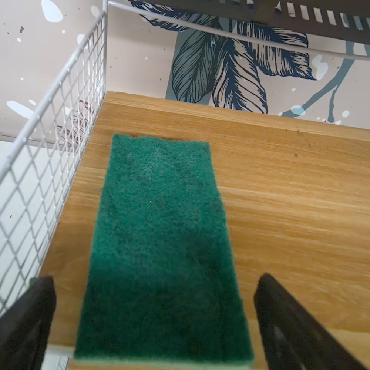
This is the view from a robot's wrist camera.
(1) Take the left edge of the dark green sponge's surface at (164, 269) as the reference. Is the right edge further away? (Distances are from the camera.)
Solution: Yes.
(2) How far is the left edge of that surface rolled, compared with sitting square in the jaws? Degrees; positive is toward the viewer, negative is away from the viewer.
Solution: 5
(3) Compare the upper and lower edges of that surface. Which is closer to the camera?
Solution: Lower.
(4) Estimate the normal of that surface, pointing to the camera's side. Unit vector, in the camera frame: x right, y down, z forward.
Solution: (0.19, -0.59, -0.78)
